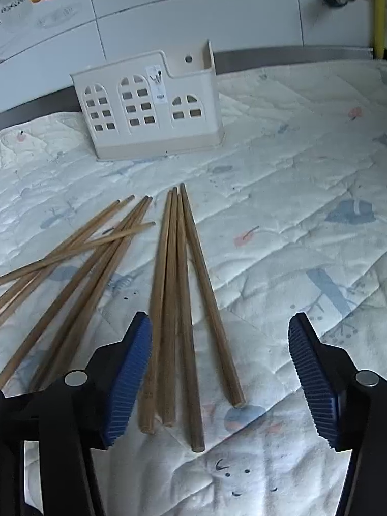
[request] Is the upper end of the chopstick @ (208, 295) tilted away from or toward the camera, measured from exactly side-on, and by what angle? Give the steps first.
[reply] Ends: upper (180, 183); lower (238, 406)
Axis, lower to upper (right, down, forward): [-0.16, -0.66, 0.74]
Result: 47° away from the camera
